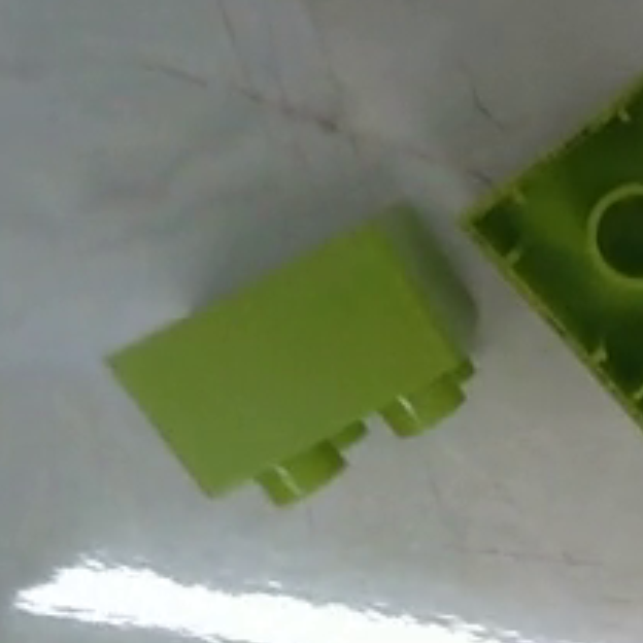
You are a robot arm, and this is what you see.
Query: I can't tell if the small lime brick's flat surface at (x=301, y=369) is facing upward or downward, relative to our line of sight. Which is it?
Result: Down.
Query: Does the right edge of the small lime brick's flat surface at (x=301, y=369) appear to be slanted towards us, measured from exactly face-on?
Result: Yes.
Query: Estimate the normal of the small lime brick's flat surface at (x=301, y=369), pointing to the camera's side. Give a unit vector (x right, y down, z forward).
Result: [-0.20, 0.16, -0.97]
